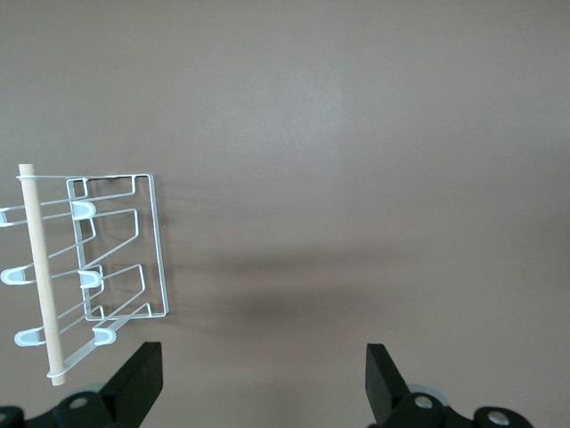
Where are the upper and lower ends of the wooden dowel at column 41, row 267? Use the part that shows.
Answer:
column 25, row 164 and column 58, row 372
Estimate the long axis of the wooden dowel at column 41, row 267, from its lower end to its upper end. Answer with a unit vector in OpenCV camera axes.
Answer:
[-0.07, -0.99, -0.11]
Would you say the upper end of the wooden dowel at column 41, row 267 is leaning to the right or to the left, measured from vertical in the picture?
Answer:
to the left
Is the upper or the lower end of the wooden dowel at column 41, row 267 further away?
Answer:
the lower end
